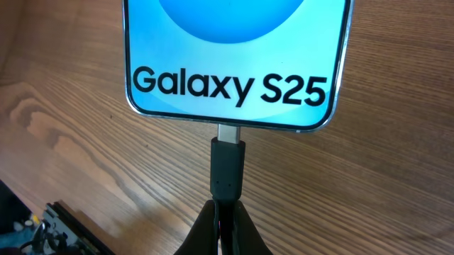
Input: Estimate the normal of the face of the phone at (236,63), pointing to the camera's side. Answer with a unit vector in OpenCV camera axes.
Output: (-0.18, 0.21, -0.96)
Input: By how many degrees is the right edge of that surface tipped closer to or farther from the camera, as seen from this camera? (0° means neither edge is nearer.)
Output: closer to the camera by 8 degrees
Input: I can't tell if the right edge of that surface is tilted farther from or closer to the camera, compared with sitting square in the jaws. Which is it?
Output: closer to the camera
